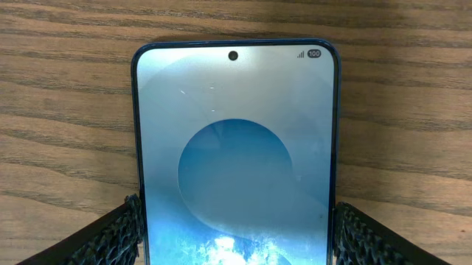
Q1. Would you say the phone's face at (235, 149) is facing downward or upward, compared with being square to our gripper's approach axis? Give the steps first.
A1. Normal (right, down, forward): [-0.03, 0.14, -0.99]
Fingers: [0.01, -0.44, 0.90]
Result: upward

